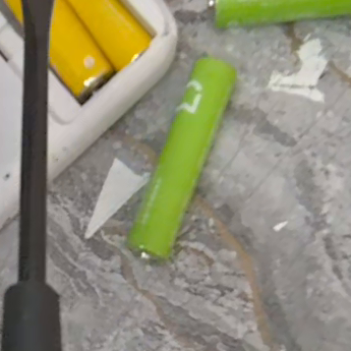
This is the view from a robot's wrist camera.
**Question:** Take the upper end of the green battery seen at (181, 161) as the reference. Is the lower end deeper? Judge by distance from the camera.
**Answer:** nope

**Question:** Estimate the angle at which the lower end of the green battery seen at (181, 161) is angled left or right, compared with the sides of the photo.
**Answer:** 21° left

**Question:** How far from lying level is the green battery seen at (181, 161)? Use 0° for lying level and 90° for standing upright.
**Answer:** 5°

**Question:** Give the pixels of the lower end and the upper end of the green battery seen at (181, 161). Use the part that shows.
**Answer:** (145, 254) and (221, 60)

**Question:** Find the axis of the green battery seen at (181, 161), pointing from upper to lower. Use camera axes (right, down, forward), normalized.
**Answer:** [-0.34, 0.87, -0.36]

